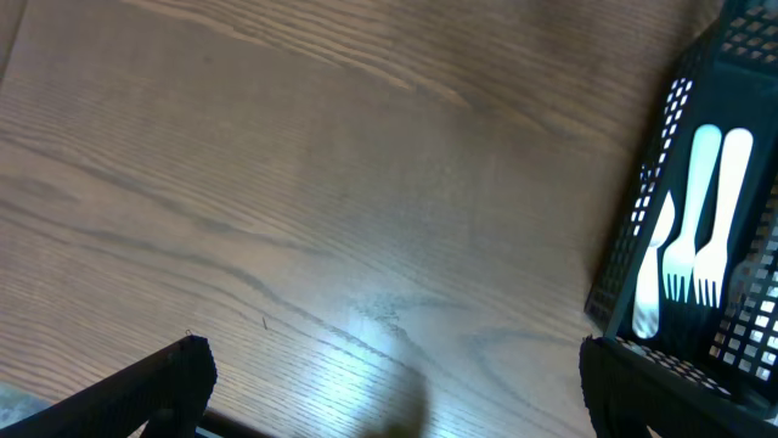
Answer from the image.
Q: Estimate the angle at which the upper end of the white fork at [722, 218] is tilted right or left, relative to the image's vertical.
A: right by 12°
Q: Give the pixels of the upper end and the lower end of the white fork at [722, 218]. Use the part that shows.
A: [742, 128] and [703, 304]
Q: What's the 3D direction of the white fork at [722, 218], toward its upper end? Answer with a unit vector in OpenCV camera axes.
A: [0.21, -0.98, -0.01]
